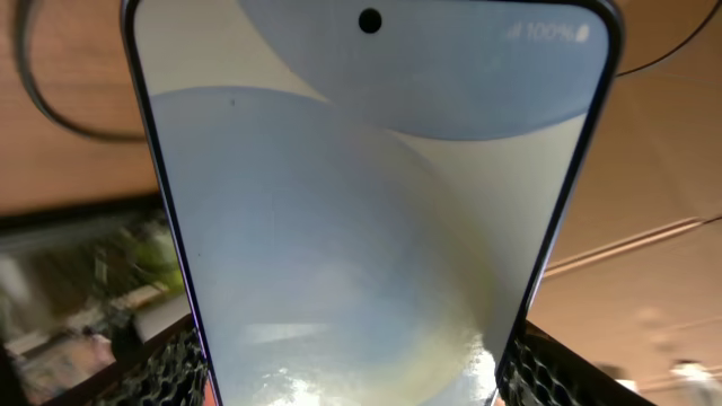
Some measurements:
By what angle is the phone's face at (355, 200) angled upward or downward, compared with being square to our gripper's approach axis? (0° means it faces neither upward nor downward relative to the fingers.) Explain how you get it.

Normal (right, down, forward): x=-0.02, y=0.44, z=-0.90
Fingers: x=0.01, y=-0.44, z=0.90
Result: 0°

